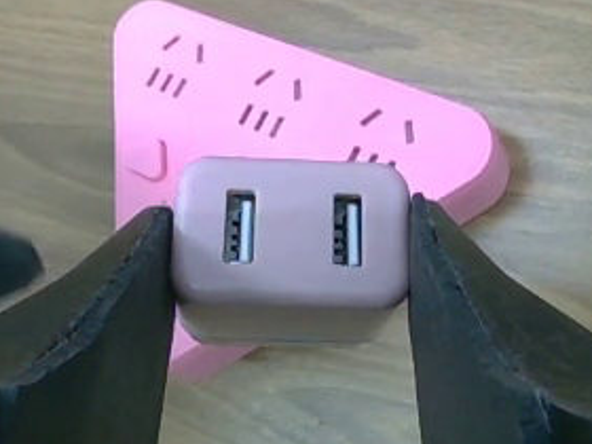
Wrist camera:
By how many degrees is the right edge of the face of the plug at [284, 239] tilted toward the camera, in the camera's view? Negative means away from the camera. 0
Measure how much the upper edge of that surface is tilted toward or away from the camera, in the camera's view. Away from the camera by 10 degrees
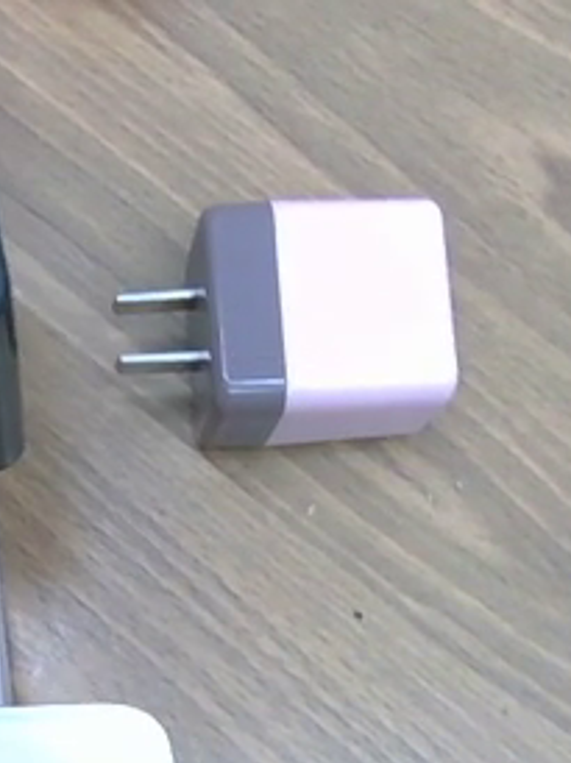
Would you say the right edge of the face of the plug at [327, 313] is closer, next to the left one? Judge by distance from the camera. No
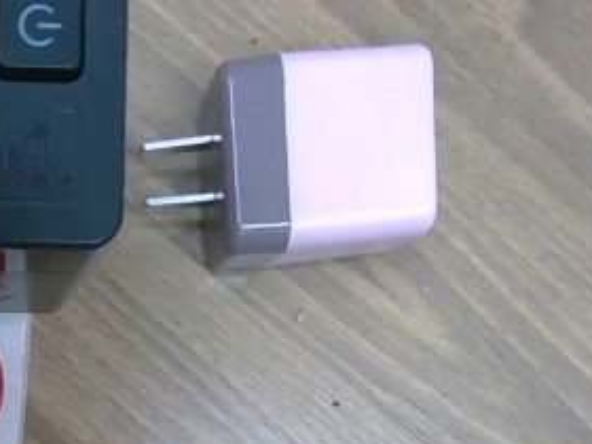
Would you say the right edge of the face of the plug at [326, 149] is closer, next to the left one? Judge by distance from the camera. No
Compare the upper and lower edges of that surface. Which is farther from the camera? The upper edge
